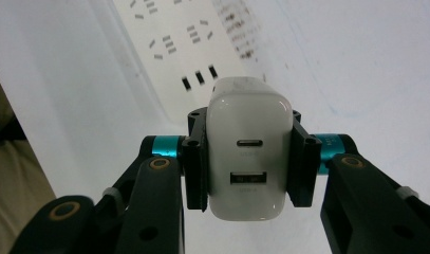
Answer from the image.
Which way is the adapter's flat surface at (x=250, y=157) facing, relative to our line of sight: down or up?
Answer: down
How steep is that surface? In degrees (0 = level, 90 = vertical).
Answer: 20°
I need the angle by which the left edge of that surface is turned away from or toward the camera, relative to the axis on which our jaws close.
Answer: away by 1°
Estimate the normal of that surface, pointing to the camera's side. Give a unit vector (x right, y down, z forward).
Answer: x=-0.03, y=0.26, z=-0.96
